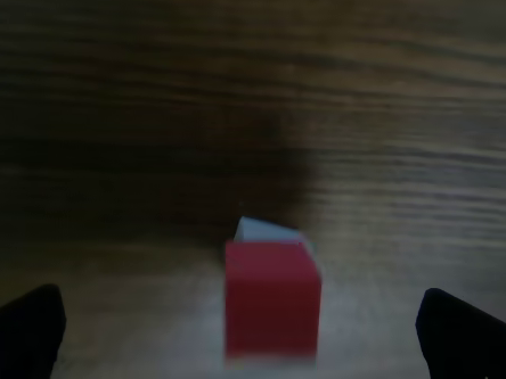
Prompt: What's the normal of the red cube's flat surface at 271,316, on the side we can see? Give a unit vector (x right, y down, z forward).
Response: x=0.09, y=0.12, z=-0.99

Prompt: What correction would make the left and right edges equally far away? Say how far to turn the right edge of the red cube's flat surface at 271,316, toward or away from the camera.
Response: Turn it toward the camera by 9°

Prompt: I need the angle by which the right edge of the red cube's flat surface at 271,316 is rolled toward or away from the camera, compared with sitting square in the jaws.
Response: Away by 6°

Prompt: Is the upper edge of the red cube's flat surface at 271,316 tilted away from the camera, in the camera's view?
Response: Nope

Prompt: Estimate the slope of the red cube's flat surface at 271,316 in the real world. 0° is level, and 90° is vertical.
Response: 5°

